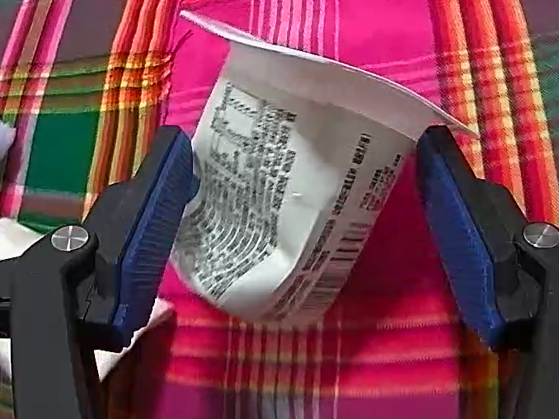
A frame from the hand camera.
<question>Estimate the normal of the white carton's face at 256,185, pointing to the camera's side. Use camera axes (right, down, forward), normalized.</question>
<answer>[-0.51, 0.08, -0.86]</answer>
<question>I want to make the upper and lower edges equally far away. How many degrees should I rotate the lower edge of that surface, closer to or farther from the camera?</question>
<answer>Turn it 2 degrees closer to the camera</answer>
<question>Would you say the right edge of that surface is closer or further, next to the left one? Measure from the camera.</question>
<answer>Closer</answer>
